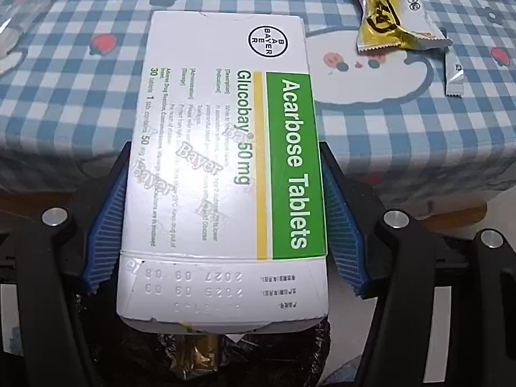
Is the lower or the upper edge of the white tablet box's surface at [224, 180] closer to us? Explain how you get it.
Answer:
Normal (right, down, forward): (0.14, -0.24, -0.96)
Result: Lower
